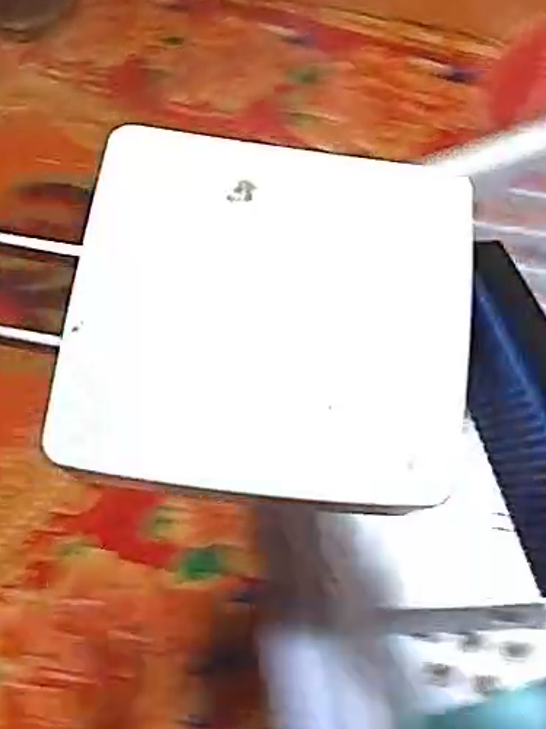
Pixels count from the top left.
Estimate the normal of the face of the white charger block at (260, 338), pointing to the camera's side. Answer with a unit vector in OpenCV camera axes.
x=0.02, y=-0.25, z=-0.97
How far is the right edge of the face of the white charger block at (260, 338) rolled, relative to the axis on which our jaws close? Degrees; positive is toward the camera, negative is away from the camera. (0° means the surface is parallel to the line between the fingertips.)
3
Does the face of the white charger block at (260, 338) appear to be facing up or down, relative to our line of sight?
up
